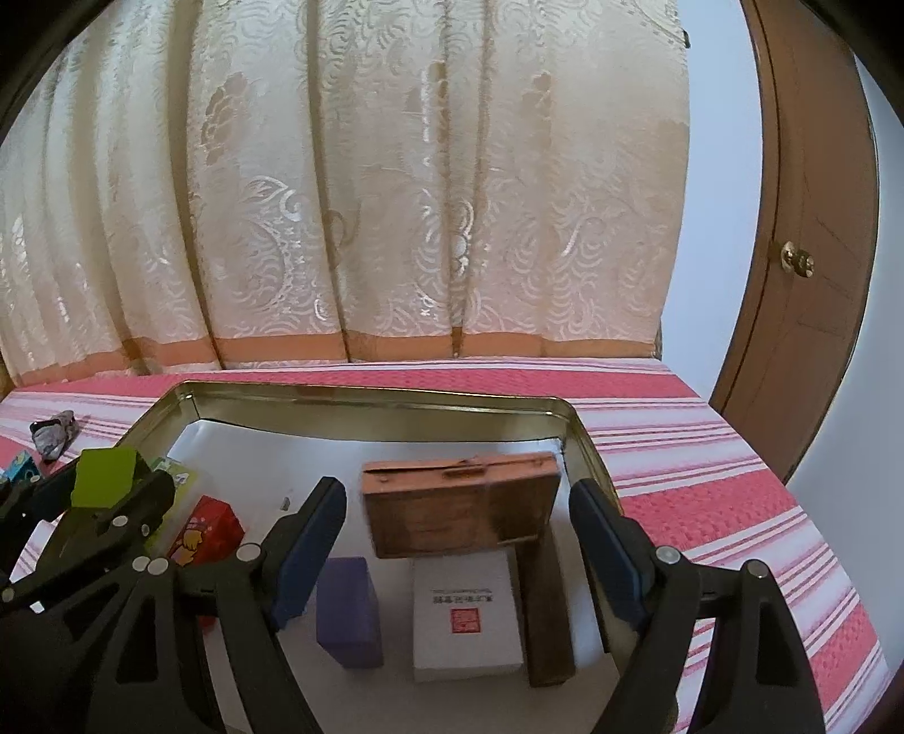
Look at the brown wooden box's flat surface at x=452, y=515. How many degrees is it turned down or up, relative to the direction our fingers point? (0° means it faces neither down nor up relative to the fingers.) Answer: down by 15 degrees
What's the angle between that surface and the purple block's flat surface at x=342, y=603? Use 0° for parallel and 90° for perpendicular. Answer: 88 degrees
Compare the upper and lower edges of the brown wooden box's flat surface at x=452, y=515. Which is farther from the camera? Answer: lower
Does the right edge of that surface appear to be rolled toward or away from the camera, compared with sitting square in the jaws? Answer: away
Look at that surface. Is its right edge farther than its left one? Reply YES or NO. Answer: YES
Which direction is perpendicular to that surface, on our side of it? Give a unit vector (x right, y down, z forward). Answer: [0.14, 0.44, -0.89]
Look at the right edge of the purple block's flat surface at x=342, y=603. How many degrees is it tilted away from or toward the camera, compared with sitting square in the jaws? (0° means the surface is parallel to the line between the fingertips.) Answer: away by 5 degrees
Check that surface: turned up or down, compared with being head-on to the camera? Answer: up
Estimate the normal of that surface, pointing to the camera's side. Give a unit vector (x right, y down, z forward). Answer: [0.08, -0.88, -0.46]
